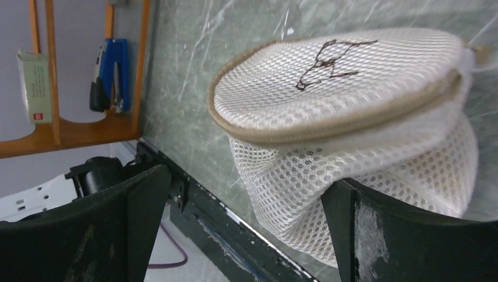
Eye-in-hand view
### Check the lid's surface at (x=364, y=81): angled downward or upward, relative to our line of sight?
Up

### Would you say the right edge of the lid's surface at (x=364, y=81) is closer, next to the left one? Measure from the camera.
Yes

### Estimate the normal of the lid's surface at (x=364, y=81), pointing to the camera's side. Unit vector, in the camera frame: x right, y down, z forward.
[-0.36, -0.74, -0.57]

